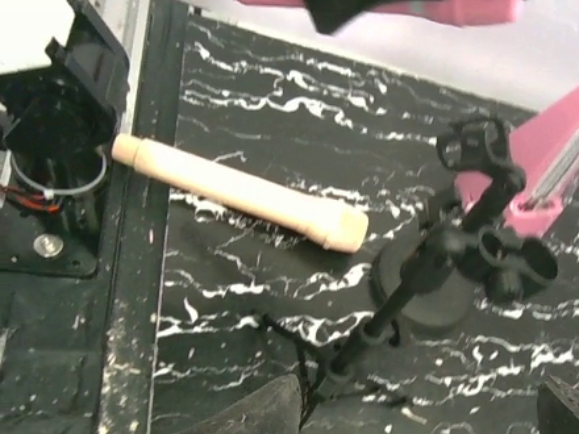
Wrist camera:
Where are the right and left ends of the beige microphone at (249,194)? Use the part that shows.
(364,237) and (113,144)
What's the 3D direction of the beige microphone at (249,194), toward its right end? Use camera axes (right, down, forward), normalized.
x=0.94, y=0.33, z=-0.09
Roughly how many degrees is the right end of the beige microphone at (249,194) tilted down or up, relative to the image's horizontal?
down by 20°
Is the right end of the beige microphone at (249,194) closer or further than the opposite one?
closer
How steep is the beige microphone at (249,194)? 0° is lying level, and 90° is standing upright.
4°
